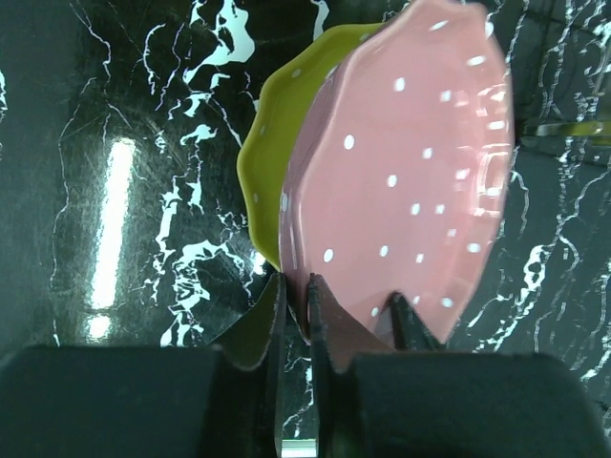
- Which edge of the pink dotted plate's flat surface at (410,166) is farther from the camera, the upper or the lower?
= Lower.
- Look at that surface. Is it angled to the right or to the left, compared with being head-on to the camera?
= Right.
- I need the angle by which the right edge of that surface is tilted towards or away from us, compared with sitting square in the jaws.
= 29 degrees away.
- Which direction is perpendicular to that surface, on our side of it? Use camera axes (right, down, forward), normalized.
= x=0.49, y=0.31, z=-0.82
